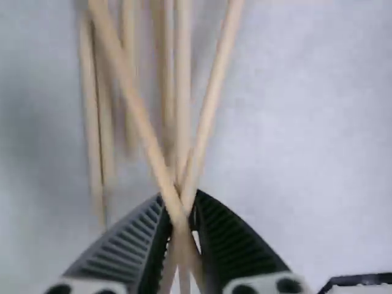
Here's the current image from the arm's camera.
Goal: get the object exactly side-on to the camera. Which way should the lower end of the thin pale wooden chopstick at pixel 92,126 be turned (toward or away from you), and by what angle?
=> turn it 23° toward me
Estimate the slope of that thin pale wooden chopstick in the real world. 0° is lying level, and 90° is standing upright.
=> 0°
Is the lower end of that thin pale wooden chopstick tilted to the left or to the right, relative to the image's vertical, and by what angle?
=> 4° right
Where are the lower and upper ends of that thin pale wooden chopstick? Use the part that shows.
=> 100,230 and 83,15
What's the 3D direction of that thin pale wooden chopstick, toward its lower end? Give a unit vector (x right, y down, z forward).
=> x=-0.08, y=0.91, z=0.41
